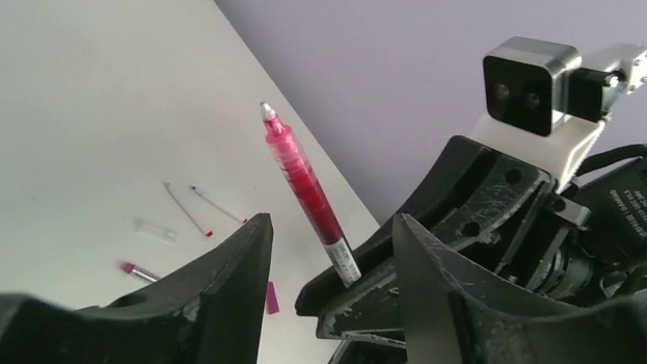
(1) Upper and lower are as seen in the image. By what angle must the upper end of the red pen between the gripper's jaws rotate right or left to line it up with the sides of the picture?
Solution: turn it 26° right
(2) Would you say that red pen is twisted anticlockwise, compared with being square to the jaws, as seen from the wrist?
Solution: yes
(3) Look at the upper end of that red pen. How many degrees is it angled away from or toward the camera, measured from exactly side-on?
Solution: 38° toward the camera
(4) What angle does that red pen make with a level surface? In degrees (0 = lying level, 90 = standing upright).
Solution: 27°
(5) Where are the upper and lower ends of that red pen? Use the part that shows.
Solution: [264, 101] and [354, 282]
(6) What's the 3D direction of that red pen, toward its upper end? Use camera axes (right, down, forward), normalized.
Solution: [-0.34, -0.74, -0.58]
